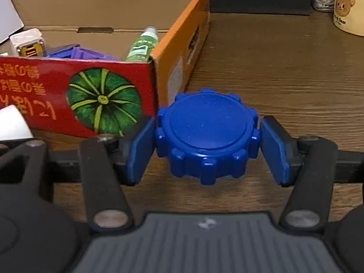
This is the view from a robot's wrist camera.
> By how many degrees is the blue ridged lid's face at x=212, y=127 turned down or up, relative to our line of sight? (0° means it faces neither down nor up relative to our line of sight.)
Up by 37 deg.
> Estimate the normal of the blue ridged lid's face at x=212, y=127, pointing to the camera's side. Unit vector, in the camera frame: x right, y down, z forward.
(0.00, -0.58, -0.81)
